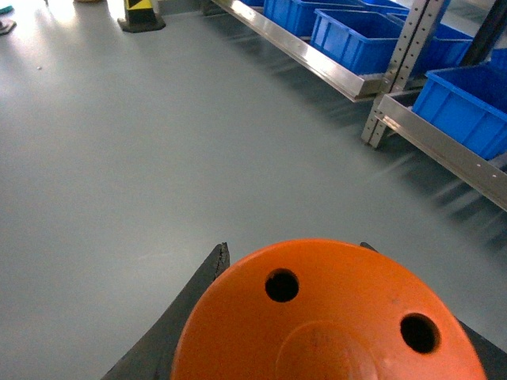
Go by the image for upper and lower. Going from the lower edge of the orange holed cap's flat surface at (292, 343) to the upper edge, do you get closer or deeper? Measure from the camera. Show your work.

Normal (right, down, forward): [-0.05, -0.66, -0.75]
Result: Deeper.

